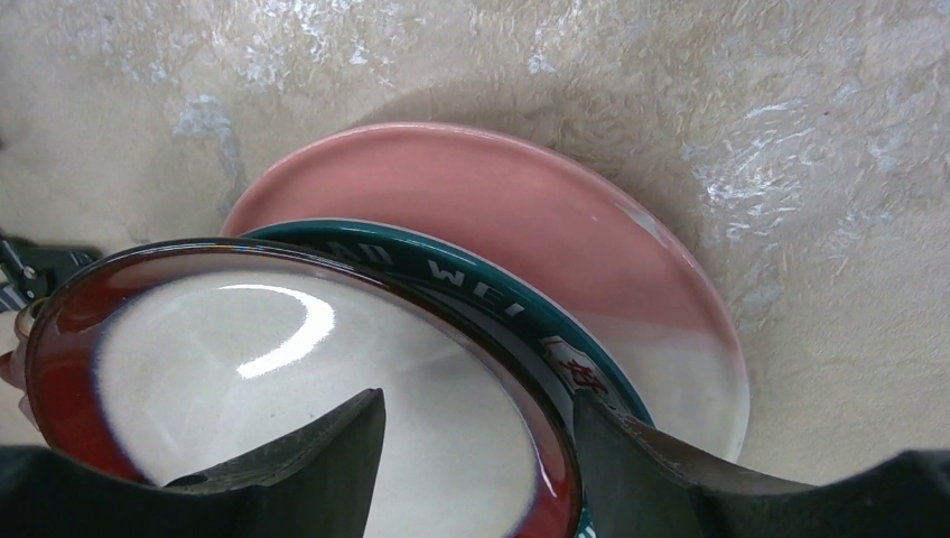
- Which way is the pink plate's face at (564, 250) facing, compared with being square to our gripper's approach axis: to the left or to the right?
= left
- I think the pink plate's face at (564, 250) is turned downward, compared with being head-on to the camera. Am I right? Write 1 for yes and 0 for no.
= 1
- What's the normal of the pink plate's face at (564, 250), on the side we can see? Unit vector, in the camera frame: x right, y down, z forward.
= [-0.25, 0.48, -0.84]
